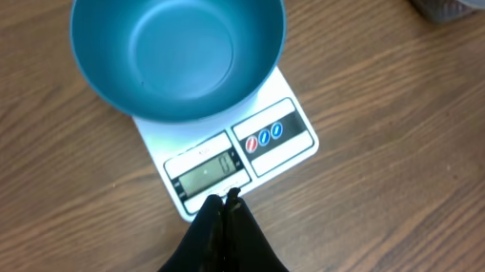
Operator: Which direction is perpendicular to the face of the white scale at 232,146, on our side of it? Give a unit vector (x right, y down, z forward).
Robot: [0.14, -0.05, -0.99]
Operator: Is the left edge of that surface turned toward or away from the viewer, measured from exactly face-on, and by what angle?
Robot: 7 deg toward.
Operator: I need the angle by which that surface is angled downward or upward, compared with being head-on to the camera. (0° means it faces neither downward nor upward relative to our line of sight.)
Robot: 1 deg up.
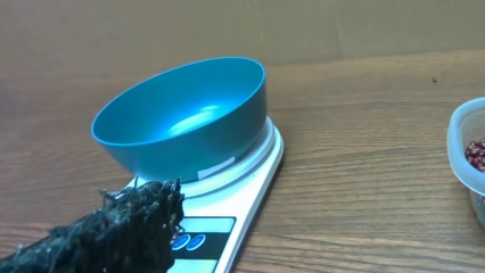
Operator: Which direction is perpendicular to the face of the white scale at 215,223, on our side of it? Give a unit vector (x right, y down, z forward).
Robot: [-0.31, -0.74, -0.59]
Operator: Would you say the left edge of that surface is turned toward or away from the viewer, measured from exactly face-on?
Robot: Away.
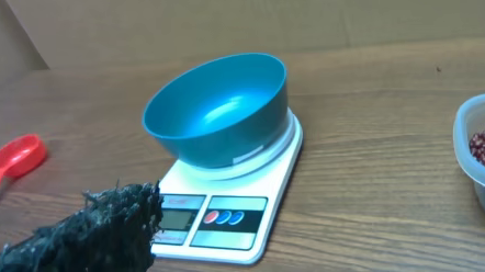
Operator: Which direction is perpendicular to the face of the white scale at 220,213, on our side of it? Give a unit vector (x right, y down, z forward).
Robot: [-0.37, -0.68, -0.63]
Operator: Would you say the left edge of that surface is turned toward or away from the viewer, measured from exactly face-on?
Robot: Away.
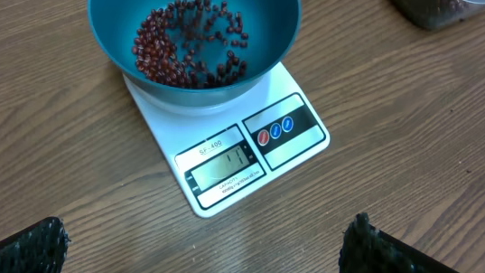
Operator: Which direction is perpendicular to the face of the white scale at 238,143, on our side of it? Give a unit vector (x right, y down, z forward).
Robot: [0.21, -0.25, -0.95]
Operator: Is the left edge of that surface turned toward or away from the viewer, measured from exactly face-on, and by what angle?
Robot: 12 deg toward.
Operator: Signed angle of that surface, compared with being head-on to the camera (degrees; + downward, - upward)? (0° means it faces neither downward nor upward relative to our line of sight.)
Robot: -13
